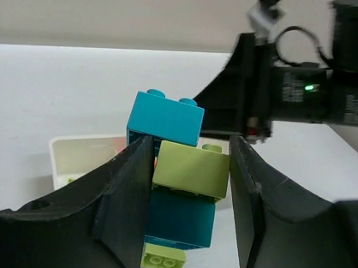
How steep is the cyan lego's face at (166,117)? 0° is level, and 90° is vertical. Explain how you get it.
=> Normal (right, down, forward): [0.22, -0.31, -0.92]
Up: [0.28, -0.73, -0.62]
Result: 30°
